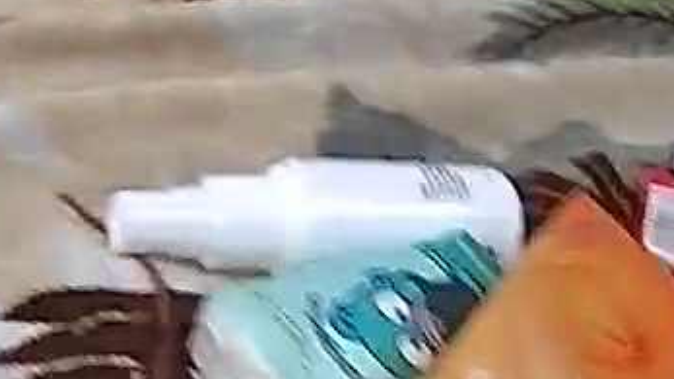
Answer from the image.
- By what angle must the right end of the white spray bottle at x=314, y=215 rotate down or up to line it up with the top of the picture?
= Turn it 7 degrees down
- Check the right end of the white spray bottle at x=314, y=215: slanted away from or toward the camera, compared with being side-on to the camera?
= Away
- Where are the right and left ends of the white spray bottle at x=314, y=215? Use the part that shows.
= x=522, y=193 and x=106, y=241
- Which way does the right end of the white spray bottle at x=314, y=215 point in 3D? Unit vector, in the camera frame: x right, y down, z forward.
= x=0.95, y=-0.11, z=0.28
